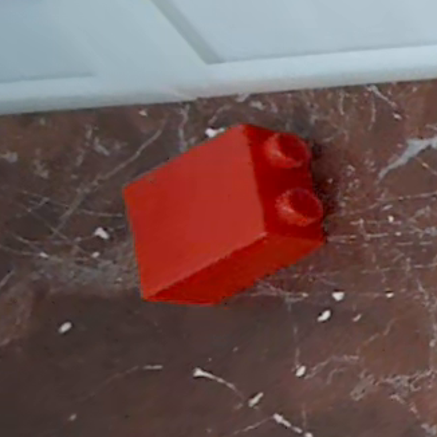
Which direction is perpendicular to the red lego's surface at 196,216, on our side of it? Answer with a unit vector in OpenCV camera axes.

(-0.80, -0.17, -0.58)

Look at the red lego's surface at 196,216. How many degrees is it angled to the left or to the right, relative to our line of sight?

55 deg to the left

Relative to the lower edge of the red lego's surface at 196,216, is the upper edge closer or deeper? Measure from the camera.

deeper

